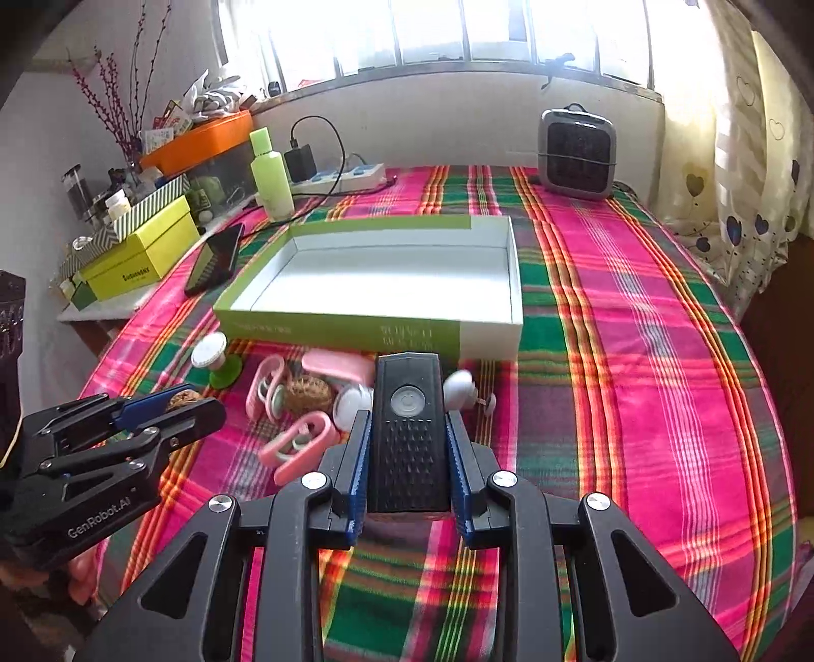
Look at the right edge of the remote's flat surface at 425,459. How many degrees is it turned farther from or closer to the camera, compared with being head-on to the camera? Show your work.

Normal (right, down, forward): x=-0.14, y=-0.65, z=-0.75
Result: 5° closer

